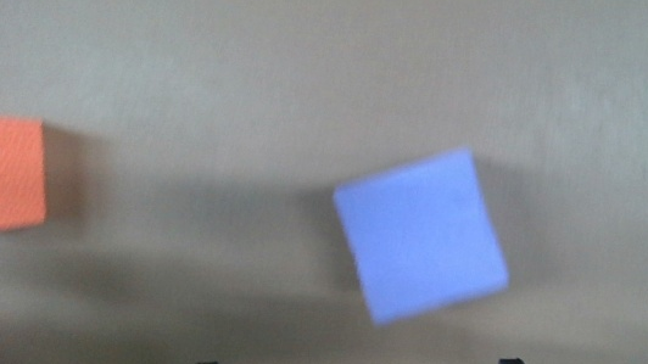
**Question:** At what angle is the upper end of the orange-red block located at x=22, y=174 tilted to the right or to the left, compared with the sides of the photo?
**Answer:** 1 degree right

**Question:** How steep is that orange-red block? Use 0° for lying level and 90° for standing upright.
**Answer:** 4 degrees

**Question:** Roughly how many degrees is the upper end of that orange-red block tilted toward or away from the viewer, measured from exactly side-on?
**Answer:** 3 degrees away

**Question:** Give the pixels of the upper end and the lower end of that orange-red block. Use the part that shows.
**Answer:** x=23, y=118 and x=22, y=229

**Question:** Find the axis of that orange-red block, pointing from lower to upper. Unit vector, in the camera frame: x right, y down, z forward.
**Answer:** [0.00, -1.00, 0.05]

